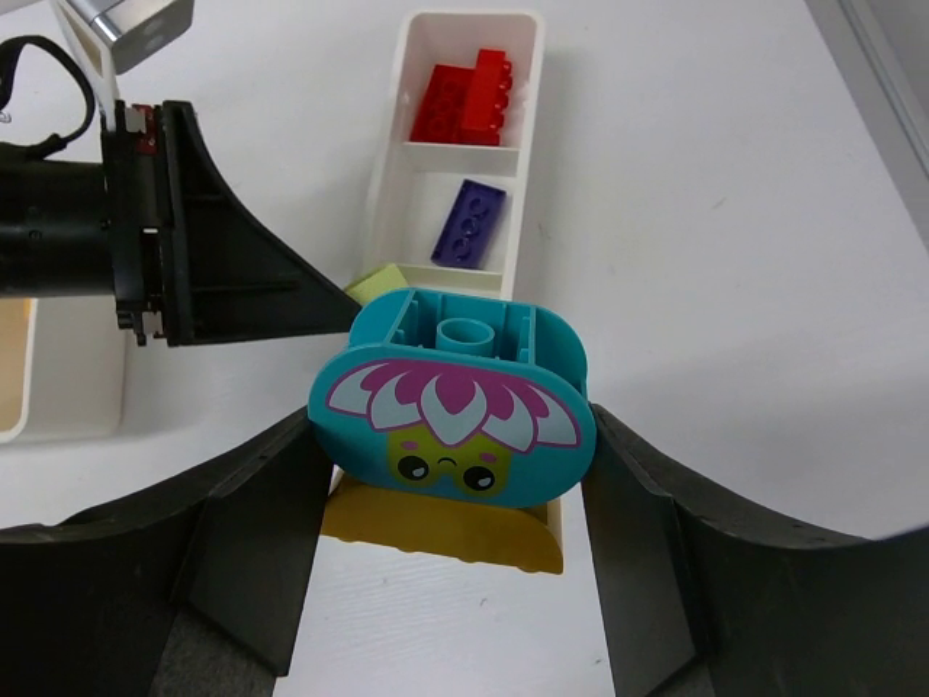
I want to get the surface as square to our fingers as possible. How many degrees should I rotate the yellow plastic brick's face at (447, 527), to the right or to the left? Turn it right by 3 deg.
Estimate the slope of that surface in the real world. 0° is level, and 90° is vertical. 25 deg.
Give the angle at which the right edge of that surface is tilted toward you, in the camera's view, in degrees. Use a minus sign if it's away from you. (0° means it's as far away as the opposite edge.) 7
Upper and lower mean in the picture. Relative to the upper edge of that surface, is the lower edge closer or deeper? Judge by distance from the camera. Deeper.
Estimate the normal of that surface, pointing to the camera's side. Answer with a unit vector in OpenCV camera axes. [-0.08, 0.23, -0.97]
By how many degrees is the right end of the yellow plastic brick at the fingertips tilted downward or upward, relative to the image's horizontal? Down by 10 deg.
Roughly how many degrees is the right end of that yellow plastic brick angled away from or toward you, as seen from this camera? Toward by 1 deg.
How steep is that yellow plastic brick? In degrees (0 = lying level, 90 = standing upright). 9 deg.
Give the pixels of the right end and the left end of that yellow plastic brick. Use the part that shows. (565, 550) and (325, 506)
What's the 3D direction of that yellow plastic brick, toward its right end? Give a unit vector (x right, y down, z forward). [0.98, 0.17, -0.04]
